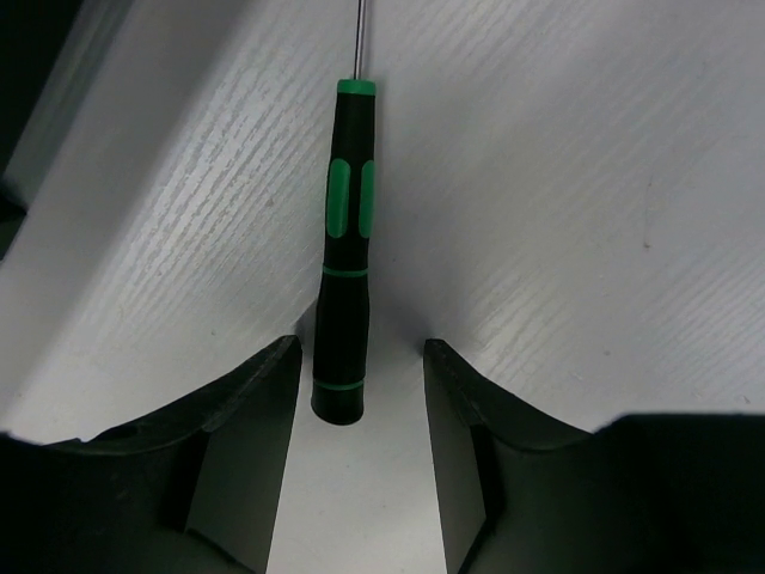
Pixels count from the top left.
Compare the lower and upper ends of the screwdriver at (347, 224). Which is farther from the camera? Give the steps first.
Ends: lower (335, 423); upper (362, 0)
Axis, upper to lower (right, down, forward): (-0.09, 0.95, 0.29)
Result: the lower end

